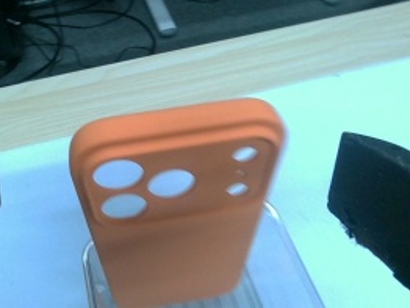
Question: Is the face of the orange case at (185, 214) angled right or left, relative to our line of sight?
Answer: right

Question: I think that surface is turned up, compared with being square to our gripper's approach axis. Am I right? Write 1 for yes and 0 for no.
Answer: 0

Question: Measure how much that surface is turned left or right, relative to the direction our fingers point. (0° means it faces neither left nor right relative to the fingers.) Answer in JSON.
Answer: {"direction": "right", "degrees": 7}

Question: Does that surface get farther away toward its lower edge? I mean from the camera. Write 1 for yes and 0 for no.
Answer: 1

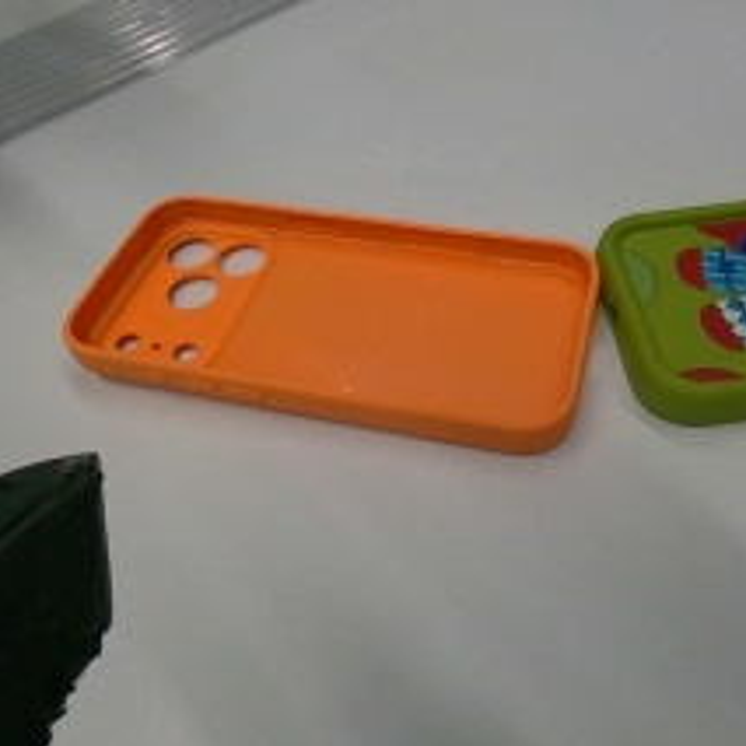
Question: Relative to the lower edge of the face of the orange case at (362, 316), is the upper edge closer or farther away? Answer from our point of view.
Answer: farther away

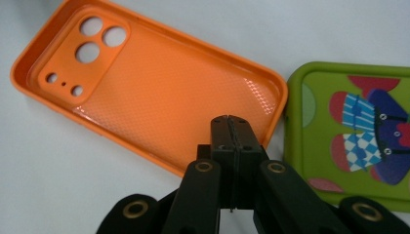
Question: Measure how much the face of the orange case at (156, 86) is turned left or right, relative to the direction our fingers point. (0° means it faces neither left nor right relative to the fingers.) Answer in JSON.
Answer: {"direction": "left", "degrees": 5}

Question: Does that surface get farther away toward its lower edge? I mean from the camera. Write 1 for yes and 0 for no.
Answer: 0

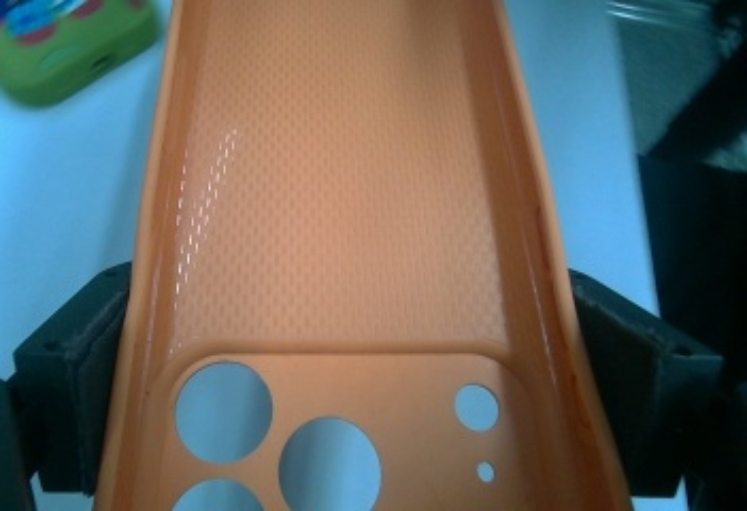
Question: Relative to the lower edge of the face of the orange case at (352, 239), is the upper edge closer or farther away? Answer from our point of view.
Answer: farther away

